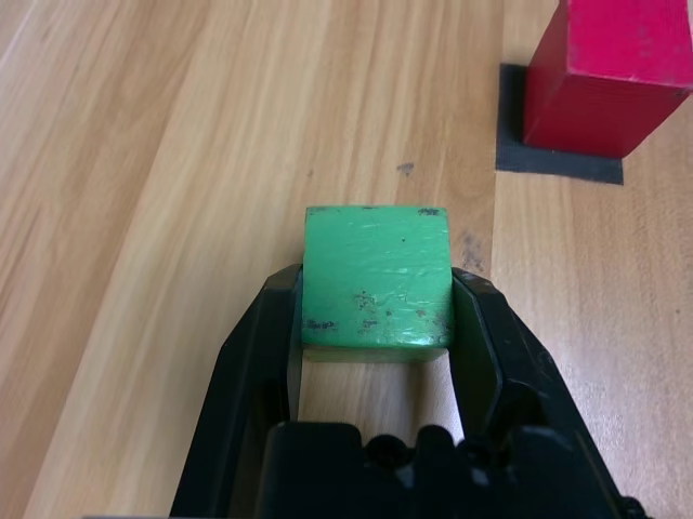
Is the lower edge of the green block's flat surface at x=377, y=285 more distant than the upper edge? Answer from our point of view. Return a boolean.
false
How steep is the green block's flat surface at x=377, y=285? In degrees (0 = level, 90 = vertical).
2°
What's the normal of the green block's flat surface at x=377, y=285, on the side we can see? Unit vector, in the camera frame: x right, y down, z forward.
[-0.01, -0.35, -0.94]
